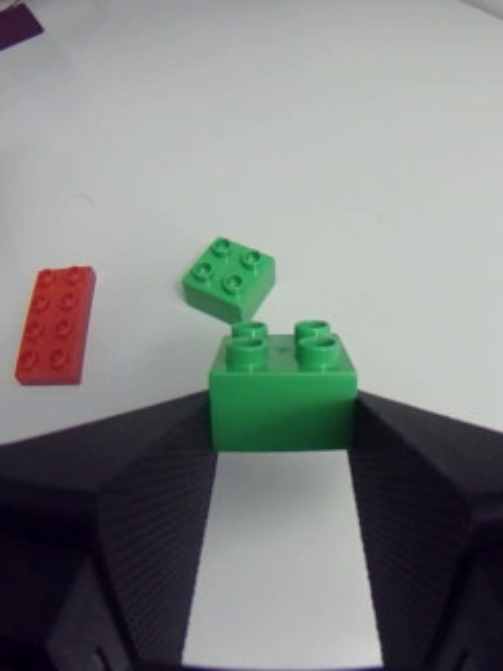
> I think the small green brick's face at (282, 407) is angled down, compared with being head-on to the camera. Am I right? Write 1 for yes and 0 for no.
1
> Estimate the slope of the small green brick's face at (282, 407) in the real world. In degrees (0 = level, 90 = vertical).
49 degrees
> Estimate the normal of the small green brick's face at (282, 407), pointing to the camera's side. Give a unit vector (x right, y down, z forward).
[-0.05, 0.29, -0.96]
